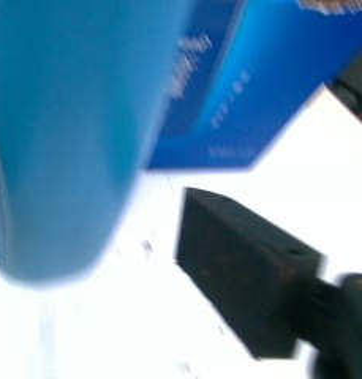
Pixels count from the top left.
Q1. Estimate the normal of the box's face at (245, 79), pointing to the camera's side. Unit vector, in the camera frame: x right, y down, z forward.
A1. (0.30, 0.79, -0.53)

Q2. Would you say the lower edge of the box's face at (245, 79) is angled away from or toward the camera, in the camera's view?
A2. Away.

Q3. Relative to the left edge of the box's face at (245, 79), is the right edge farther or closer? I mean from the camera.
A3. Farther.

